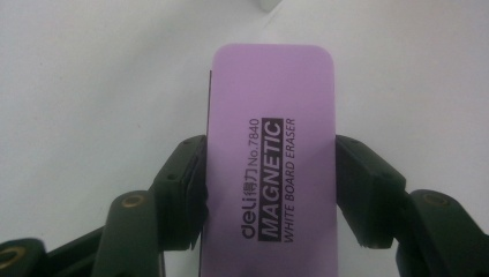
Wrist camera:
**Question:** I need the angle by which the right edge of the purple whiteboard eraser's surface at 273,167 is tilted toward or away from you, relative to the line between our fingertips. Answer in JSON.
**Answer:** {"direction": "away", "degrees": 2}

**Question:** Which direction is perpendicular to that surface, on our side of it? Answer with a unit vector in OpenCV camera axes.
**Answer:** x=0.03, y=-0.13, z=-0.99

